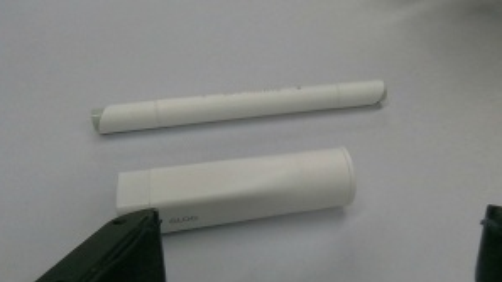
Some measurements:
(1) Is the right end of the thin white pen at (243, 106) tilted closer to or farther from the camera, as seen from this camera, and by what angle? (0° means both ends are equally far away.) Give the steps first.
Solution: Ends: right (386, 90); left (93, 123)
Axis, left to right (right, down, forward): x=0.98, y=-0.13, z=0.13
Result: 8° farther
